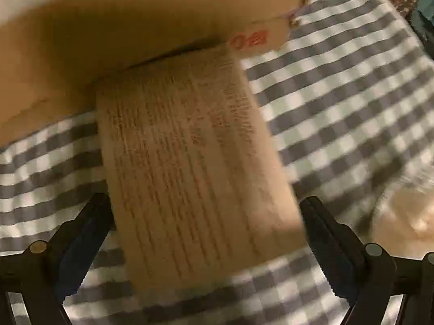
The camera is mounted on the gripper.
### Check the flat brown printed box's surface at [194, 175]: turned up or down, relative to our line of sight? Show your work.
Normal (right, down, forward): x=0.02, y=-0.19, z=-0.98
Result: up

